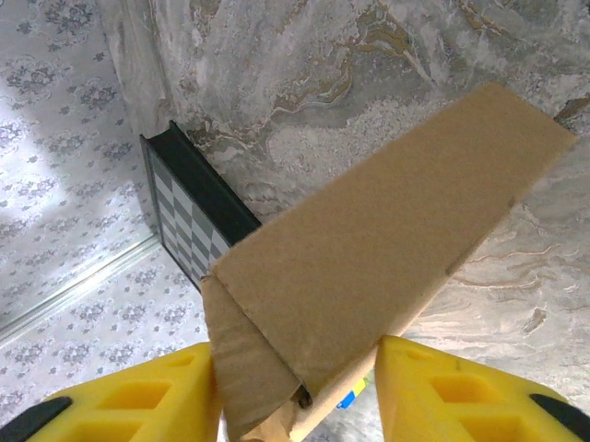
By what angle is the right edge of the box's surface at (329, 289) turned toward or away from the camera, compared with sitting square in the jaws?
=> 2° away
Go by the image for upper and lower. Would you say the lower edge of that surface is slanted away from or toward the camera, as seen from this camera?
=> toward
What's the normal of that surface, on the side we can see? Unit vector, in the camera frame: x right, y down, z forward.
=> [0.02, -0.50, -0.86]
